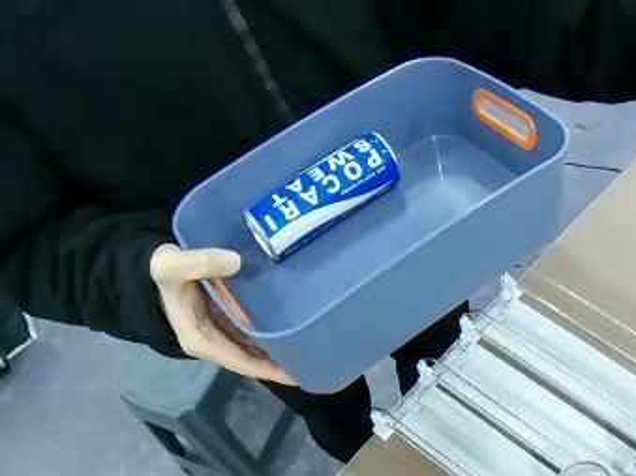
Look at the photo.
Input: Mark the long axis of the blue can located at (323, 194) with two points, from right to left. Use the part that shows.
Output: (392, 152) and (255, 239)
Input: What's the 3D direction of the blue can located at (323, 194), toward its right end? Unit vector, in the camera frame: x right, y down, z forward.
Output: (0.82, -0.54, 0.18)
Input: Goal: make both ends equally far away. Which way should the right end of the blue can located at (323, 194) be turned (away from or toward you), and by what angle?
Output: turn it toward me by 13°
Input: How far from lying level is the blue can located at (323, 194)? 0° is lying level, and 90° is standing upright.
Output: 2°
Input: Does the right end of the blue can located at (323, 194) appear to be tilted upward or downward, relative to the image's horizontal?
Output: upward
